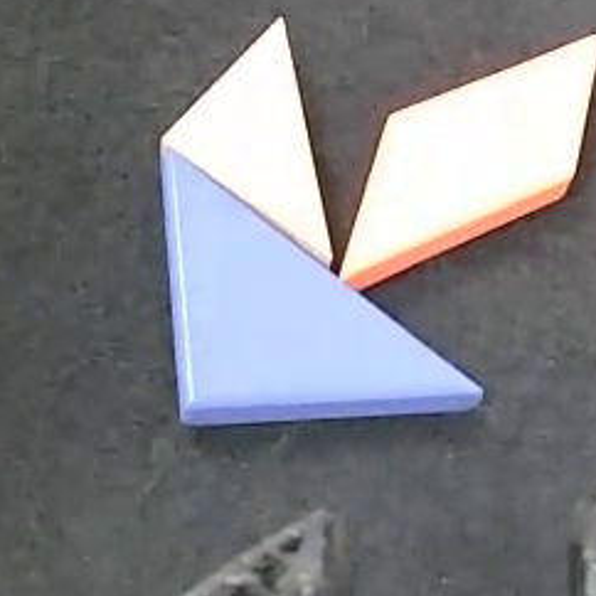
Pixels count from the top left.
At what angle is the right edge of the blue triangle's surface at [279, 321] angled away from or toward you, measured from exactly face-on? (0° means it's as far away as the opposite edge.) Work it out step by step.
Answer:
Normal (right, down, forward): [0.13, -0.48, -0.87]
Result: 7 deg away
